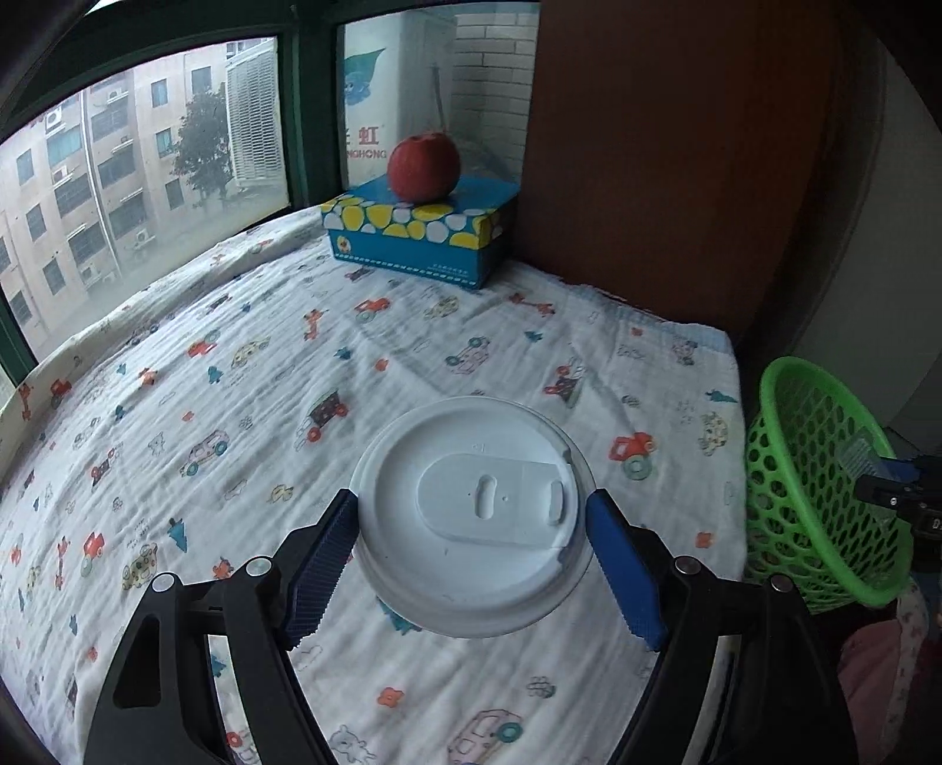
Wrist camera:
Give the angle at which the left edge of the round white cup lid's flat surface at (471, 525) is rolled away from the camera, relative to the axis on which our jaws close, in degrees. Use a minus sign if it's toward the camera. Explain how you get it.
Normal (right, down, forward): [-0.02, -0.54, -0.84]
Line between the fingertips: [1.00, 0.01, 0.01]
Result: 2
